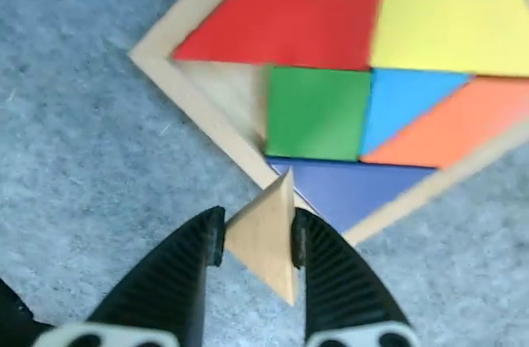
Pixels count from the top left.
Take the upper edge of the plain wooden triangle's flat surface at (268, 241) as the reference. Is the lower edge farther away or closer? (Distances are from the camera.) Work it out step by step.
Normal (right, down, forward): (-0.39, 0.28, -0.88)
Result: farther away
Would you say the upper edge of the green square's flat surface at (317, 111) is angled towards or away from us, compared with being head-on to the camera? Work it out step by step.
Normal (right, down, forward): (-0.06, 0.48, -0.87)
Result: towards us
